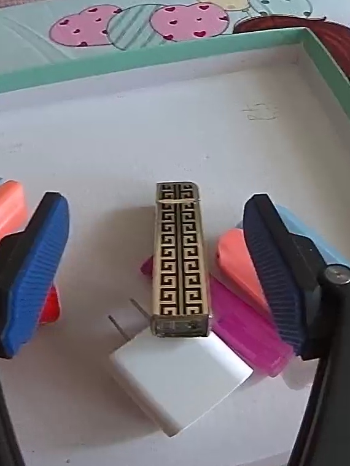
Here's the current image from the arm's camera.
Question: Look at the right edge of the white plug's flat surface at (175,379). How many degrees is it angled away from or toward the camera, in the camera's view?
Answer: away by 1°

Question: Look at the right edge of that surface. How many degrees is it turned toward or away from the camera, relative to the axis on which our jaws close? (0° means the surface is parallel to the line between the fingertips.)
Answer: toward by 3°

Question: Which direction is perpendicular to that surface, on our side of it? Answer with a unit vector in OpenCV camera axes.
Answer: (0.01, -0.36, -0.93)

